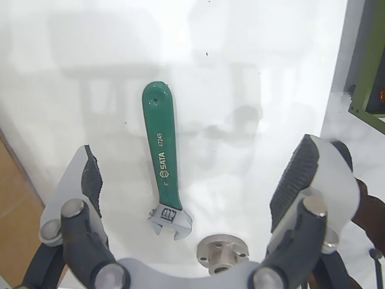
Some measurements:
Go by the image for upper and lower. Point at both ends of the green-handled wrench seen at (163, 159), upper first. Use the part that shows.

(155, 81) and (172, 240)

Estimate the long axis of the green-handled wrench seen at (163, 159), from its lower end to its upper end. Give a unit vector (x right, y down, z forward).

x=-0.02, y=-0.85, z=-0.53

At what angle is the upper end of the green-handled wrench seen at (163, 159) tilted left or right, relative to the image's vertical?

6° left

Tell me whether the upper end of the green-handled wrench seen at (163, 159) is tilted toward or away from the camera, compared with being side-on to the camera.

Toward

